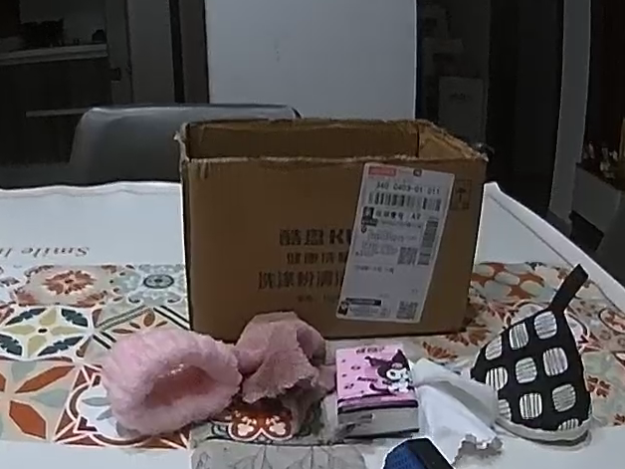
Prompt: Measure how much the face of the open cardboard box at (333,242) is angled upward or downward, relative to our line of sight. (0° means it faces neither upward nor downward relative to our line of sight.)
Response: 24° down

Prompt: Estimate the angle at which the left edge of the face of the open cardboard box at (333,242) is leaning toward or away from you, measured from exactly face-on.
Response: 13° toward

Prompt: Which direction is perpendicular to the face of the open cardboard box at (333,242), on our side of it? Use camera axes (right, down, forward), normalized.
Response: x=0.18, y=0.38, z=-0.91

